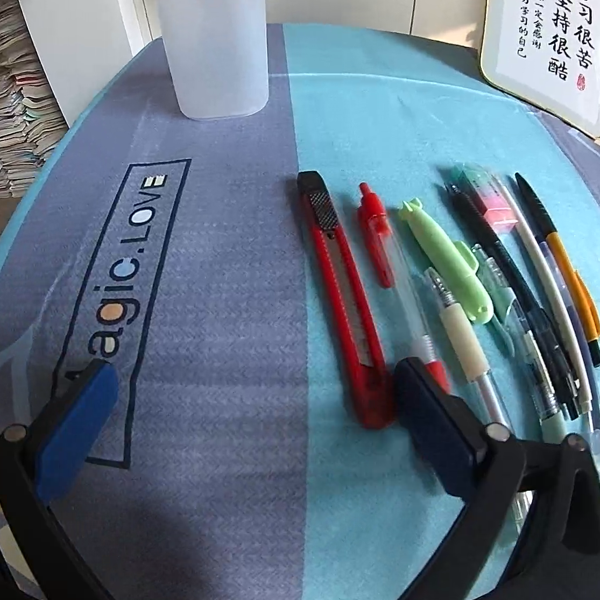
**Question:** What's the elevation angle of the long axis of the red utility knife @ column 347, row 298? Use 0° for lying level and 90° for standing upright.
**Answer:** 1°

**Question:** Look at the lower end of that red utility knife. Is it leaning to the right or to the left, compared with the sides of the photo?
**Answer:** to the right

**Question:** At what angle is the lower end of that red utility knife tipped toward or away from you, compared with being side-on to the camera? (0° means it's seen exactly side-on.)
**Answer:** toward me by 28°

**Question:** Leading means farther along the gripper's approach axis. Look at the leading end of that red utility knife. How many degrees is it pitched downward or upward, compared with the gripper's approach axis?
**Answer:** upward by 43°

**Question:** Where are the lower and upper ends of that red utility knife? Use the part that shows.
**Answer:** column 377, row 429 and column 308, row 170

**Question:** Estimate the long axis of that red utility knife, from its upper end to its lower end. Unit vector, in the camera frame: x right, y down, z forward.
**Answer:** [0.18, 0.89, -0.43]

